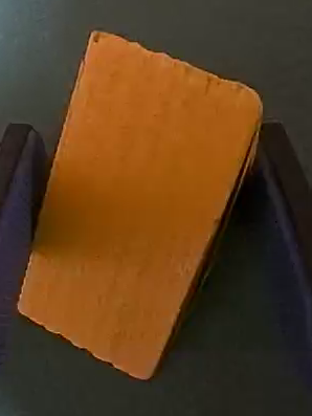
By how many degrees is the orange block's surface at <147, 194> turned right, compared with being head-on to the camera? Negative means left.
-18
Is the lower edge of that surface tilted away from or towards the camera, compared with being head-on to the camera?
Away from the camera.
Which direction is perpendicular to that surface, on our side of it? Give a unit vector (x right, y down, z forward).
[-0.28, 0.30, -0.91]
